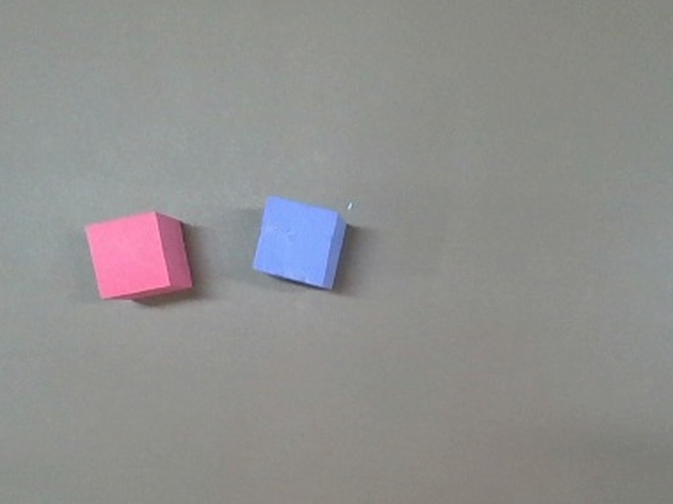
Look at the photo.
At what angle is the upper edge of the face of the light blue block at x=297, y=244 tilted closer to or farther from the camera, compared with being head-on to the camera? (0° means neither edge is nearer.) farther by 6 degrees
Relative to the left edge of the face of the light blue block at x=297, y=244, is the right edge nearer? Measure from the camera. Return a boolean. true
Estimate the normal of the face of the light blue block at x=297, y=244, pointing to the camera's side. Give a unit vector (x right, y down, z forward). x=-0.10, y=-0.10, z=-0.99
